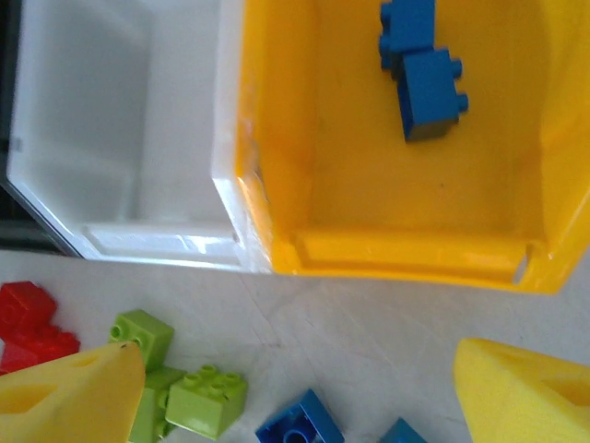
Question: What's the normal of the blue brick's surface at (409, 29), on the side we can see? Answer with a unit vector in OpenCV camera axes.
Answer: (-0.27, -0.06, -0.96)

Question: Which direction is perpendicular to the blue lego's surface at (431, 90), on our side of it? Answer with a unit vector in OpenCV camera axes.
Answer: (-0.25, -0.05, -0.97)

